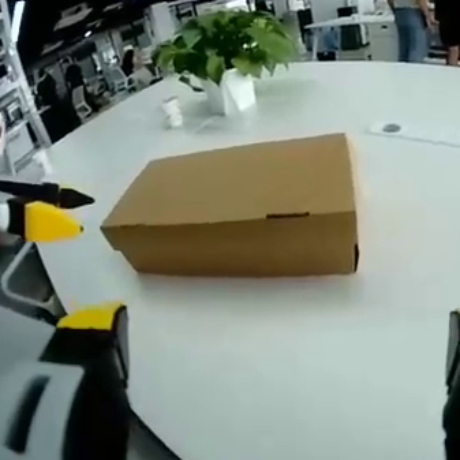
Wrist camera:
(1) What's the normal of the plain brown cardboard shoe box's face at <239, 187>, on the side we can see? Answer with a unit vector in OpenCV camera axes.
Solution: x=-0.31, y=-0.71, z=-0.63
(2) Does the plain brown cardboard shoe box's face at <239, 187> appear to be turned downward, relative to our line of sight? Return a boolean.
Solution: False
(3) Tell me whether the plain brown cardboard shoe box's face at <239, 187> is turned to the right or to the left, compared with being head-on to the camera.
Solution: Left
